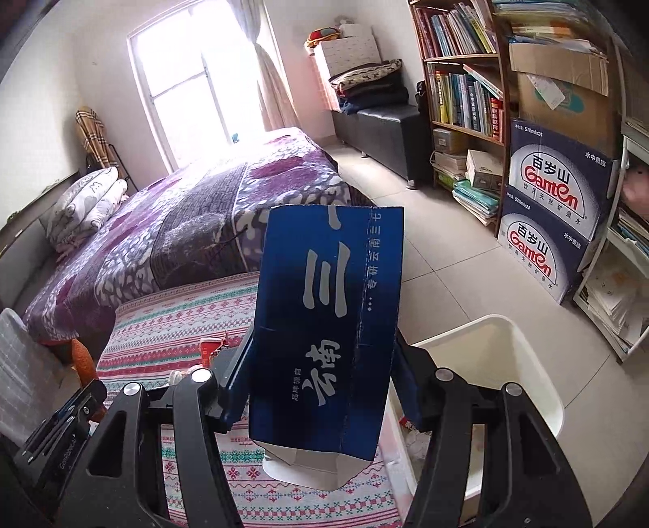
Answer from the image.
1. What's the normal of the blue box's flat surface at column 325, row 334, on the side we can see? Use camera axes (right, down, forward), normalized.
(-0.12, -0.19, -0.98)
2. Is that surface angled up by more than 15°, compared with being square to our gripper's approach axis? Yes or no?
yes
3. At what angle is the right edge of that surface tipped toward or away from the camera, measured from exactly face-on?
6° toward
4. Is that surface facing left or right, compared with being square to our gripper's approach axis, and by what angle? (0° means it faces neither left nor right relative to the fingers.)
7° left
